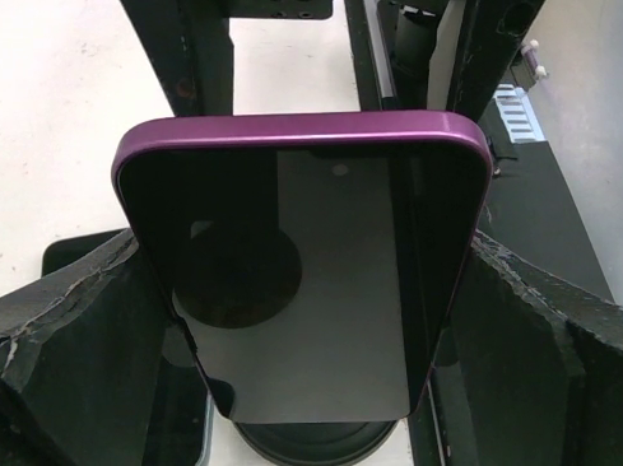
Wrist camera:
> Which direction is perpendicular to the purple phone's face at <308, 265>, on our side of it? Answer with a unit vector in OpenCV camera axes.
(-0.02, 0.75, -0.66)
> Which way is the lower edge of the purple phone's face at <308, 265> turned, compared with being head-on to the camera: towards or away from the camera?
Away.
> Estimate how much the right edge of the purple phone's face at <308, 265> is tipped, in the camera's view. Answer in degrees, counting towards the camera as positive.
2
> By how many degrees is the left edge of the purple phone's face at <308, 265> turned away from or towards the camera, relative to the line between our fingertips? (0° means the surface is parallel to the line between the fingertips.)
1 degree away.
